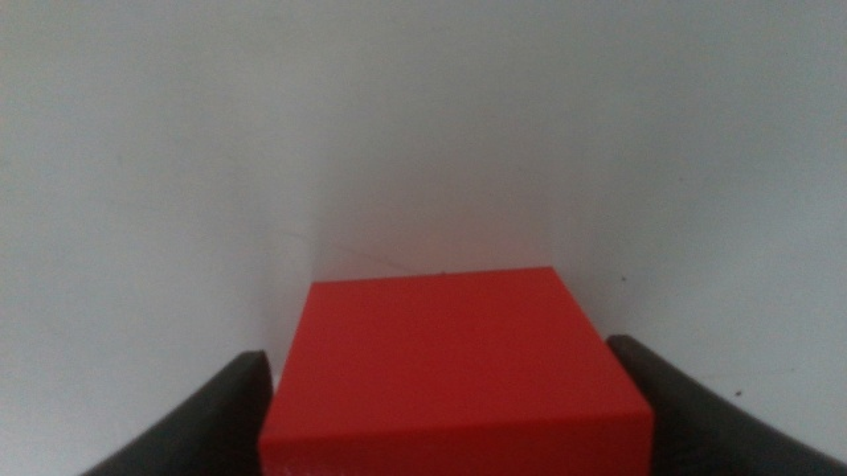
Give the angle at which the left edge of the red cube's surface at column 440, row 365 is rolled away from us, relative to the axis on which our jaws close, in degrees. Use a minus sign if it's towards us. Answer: -2
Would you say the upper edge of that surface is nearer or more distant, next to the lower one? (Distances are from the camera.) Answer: more distant
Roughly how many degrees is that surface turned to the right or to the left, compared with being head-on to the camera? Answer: 1 deg right
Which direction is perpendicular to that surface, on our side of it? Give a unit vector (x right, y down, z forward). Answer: [0.00, -0.94, -0.35]
